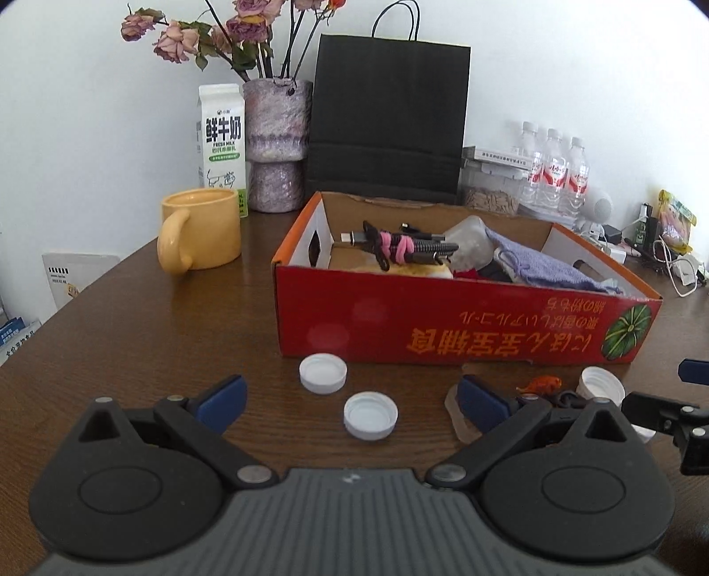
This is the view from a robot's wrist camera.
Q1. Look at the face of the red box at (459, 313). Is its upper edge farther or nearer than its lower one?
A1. Nearer

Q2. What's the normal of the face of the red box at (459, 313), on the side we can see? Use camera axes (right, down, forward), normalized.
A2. (-0.02, 0.50, -0.86)

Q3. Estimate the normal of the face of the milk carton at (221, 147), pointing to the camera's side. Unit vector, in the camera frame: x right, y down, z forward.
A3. (0.56, 0.40, -0.73)

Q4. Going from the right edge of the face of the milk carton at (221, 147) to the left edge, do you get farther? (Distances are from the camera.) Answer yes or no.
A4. No

